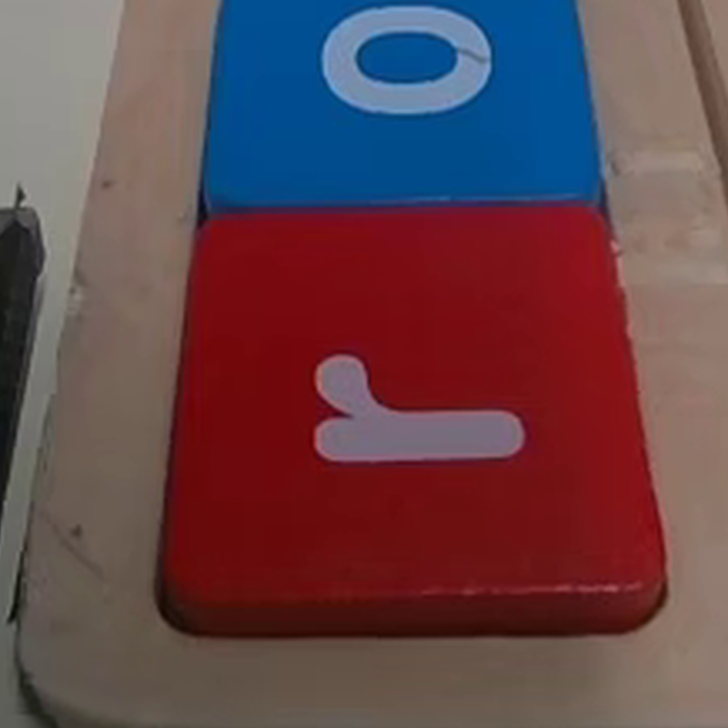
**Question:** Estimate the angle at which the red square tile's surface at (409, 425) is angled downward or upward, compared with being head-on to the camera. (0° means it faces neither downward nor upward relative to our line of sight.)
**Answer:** Upward by 29°

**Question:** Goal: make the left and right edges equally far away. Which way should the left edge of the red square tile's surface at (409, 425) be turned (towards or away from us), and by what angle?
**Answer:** Turn it towards us by 2°

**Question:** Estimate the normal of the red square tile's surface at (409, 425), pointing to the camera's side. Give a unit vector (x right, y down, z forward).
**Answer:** [-0.05, -0.52, -0.85]

